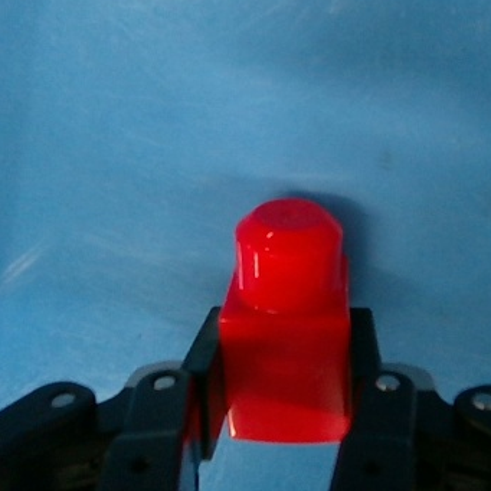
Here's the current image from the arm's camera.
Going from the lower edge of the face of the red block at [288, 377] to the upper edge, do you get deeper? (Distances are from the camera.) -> No.
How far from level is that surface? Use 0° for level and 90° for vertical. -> 10°.
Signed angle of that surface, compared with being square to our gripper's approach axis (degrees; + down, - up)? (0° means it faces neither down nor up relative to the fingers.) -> 5
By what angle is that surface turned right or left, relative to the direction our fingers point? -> 0°.
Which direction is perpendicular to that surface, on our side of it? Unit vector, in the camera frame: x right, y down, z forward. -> [-0.14, 0.34, -0.93]
